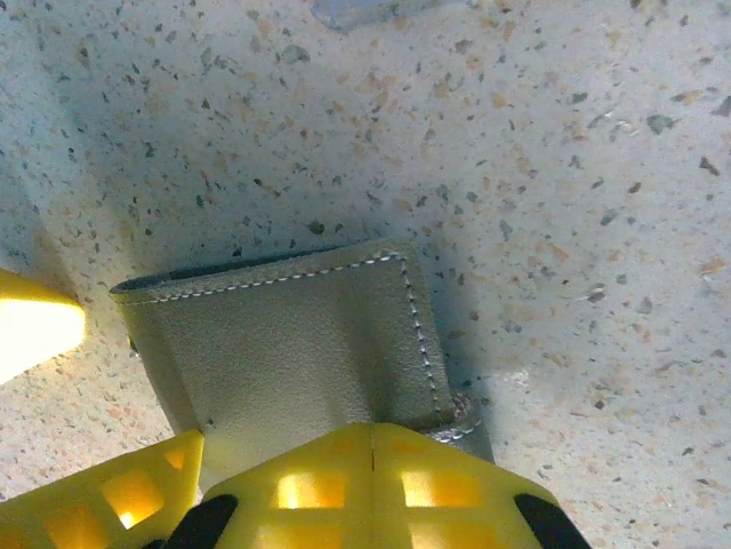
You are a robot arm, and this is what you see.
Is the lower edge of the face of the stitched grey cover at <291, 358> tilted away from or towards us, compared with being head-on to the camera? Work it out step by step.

Normal (right, down, forward): (-0.23, 0.32, -0.92)
Result: away from us

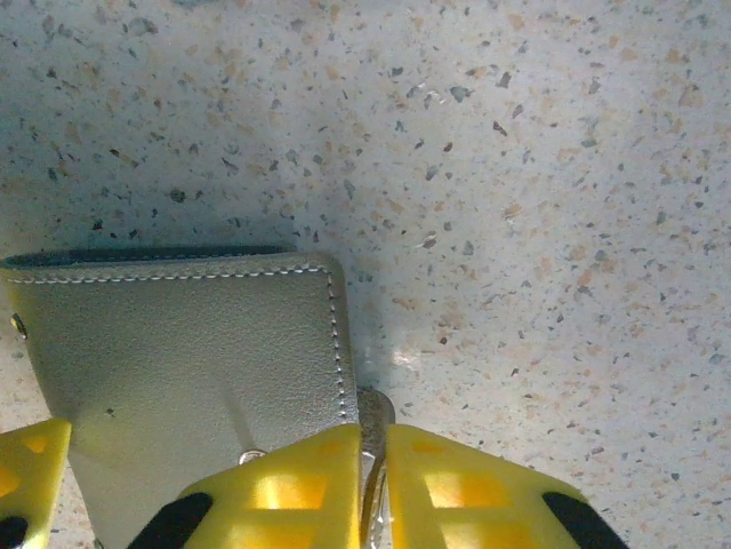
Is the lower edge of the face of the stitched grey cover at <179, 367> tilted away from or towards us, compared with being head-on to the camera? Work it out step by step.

Normal (right, down, forward): (-0.07, 0.32, -0.95)
Result: away from us

